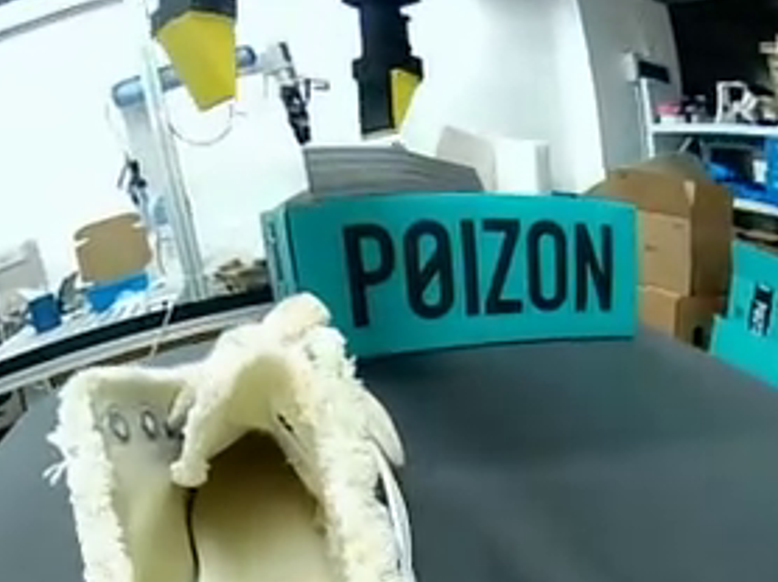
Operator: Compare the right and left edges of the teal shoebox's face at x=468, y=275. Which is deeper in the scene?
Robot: right
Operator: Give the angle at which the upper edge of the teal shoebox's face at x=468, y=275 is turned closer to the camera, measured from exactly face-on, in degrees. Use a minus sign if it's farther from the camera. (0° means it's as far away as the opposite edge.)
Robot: 6
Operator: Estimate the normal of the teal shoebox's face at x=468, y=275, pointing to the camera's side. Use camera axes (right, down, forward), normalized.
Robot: (0.30, 0.11, -0.95)
